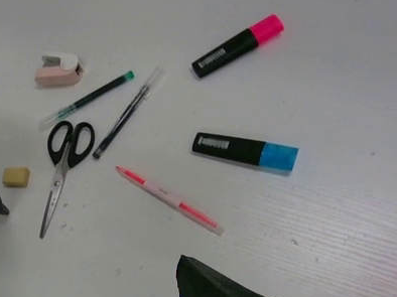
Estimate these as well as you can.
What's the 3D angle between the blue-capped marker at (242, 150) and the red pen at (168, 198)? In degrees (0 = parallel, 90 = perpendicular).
16°
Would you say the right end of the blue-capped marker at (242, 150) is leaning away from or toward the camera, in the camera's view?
toward
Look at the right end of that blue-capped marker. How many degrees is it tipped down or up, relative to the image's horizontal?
10° down
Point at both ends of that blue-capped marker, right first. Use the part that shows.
(295, 160) and (193, 141)
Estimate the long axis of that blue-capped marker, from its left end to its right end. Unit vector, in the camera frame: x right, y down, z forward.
x=0.94, y=0.20, z=-0.28
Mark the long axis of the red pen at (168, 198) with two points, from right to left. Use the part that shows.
(223, 231) and (116, 166)
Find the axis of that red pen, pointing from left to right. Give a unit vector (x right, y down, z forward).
x=0.83, y=0.45, z=-0.31
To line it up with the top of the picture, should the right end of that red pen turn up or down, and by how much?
turn it 31° up
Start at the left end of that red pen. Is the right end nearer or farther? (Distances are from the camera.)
nearer
